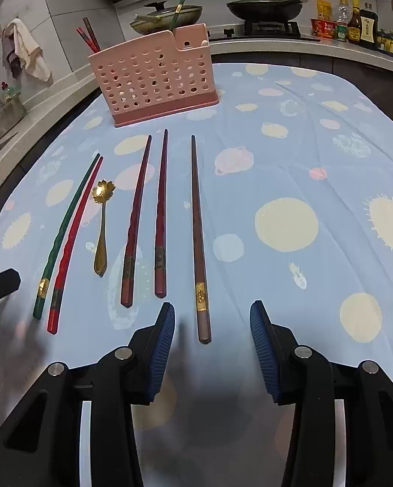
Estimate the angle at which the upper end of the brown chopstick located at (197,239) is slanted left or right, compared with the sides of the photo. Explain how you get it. Ends: upper (193,135); lower (204,343)
Result: left by 3 deg
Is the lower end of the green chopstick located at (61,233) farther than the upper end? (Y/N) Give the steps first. Ends: lower (35,318); upper (99,153)
Axis, upper to lower (right, down, forward): x=-0.01, y=0.82, z=-0.57
Result: N
